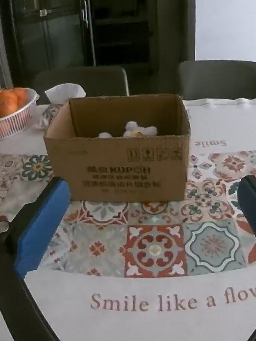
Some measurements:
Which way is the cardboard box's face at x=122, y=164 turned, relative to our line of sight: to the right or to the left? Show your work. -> Normal (right, down, forward): (-0.09, 0.69, -0.72)
Result: left
